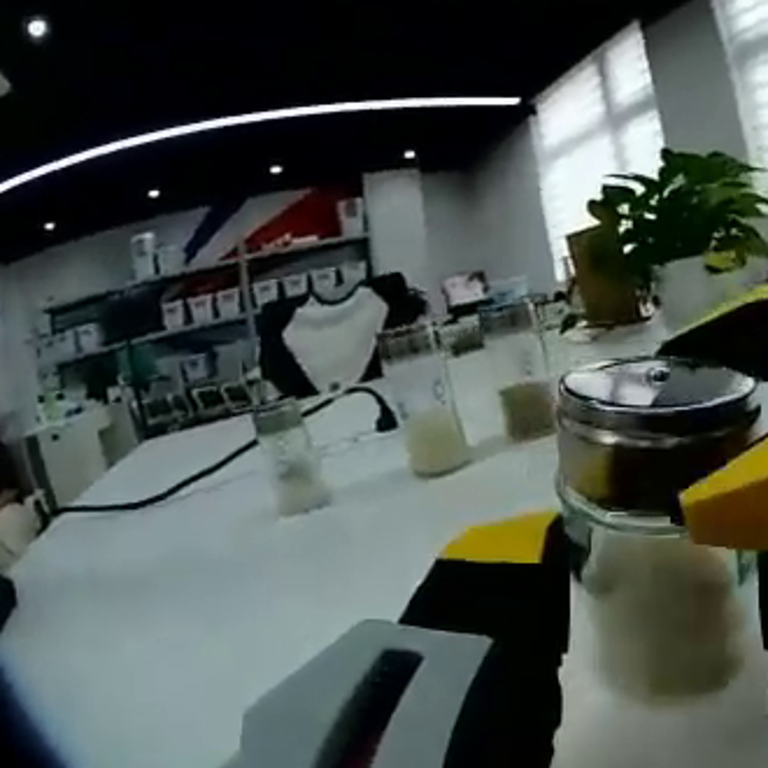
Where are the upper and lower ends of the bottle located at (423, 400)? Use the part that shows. (404, 326) and (445, 473)
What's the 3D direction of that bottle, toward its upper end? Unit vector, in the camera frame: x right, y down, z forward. x=-0.25, y=-0.96, z=-0.11
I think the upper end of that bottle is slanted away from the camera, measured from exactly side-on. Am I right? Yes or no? No
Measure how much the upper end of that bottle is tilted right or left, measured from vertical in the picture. Left by 15°
